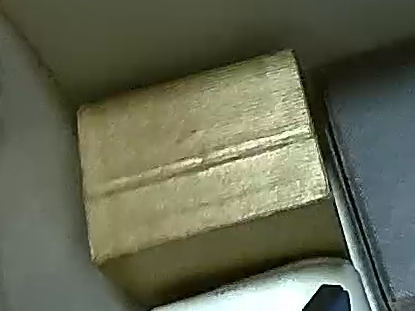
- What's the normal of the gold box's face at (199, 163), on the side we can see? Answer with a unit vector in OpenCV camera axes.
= x=-0.21, y=-0.39, z=-0.90
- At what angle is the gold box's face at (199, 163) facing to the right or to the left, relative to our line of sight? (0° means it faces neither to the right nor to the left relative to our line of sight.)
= 14 degrees left.
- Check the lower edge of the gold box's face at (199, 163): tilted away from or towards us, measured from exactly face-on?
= Towards.
